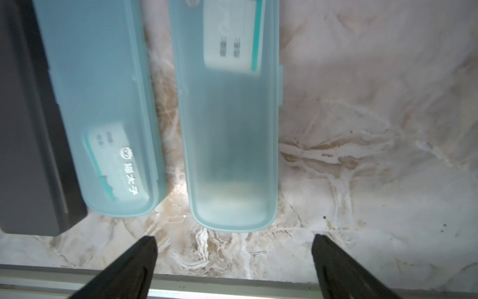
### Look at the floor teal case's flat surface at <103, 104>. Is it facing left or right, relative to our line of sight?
Left.

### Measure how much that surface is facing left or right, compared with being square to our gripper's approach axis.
6 degrees left.

